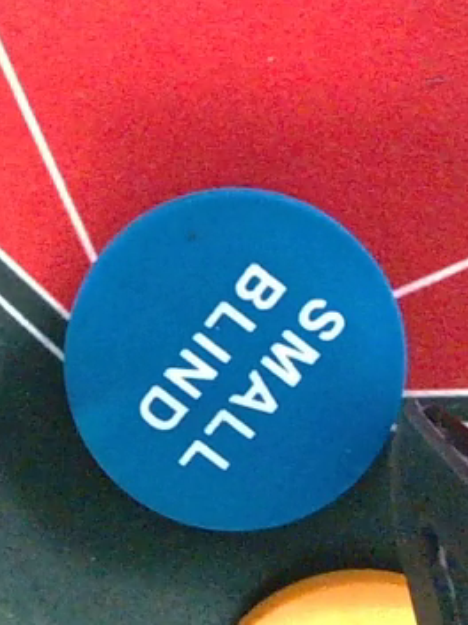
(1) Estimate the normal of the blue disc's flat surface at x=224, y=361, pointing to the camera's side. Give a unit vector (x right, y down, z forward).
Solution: [0.07, 0.22, -0.97]
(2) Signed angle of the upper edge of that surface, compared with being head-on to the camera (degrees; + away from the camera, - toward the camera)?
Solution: -17
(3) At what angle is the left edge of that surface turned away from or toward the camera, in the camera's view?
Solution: 3 degrees toward the camera
